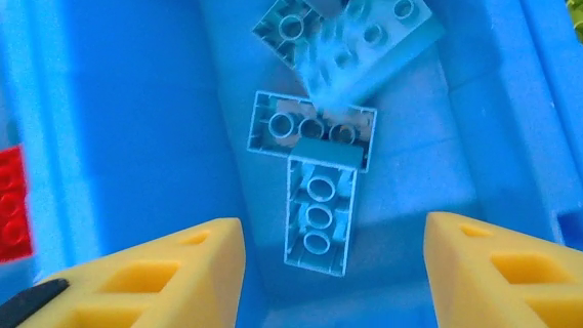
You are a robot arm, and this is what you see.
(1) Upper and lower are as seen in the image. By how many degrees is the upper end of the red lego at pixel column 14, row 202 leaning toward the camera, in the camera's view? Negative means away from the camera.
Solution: 2
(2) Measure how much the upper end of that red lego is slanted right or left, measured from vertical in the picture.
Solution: 7 degrees left
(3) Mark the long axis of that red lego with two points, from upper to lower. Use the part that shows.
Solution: column 7, row 147 and column 20, row 258
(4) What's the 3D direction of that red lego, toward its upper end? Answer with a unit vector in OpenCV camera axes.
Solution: (-0.19, -0.98, -0.09)
